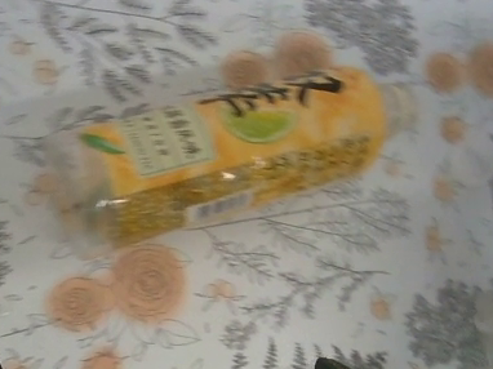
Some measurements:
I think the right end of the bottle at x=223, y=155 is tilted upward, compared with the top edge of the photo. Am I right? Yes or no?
Yes.
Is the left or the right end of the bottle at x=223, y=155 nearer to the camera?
The left end.
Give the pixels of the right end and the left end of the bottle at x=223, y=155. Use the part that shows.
x=415, y=100 and x=56, y=204
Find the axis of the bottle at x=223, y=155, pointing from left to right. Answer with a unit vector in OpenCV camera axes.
x=0.85, y=-0.25, z=0.46
